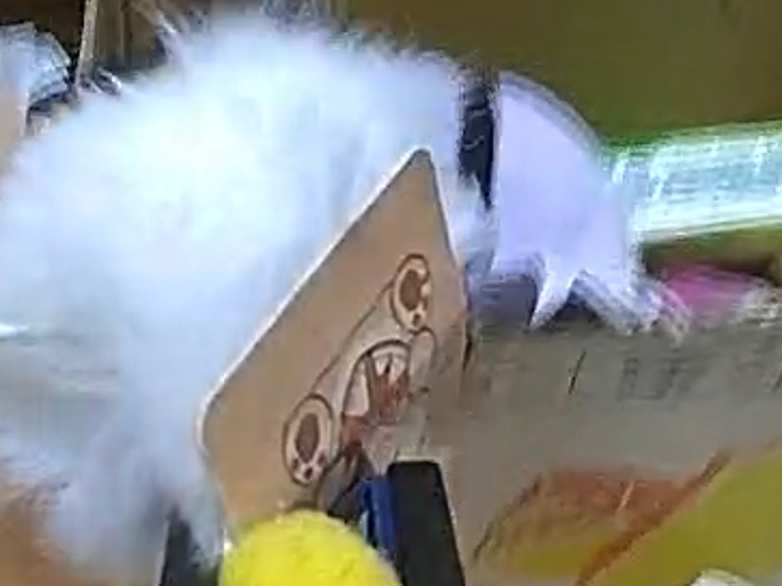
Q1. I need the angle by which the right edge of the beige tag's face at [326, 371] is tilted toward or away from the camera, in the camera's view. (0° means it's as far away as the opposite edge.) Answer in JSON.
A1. {"direction": "away", "degrees": 62}

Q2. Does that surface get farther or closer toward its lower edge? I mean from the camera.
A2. farther

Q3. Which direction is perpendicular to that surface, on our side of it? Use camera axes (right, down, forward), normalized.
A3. x=0.88, y=0.19, z=-0.43

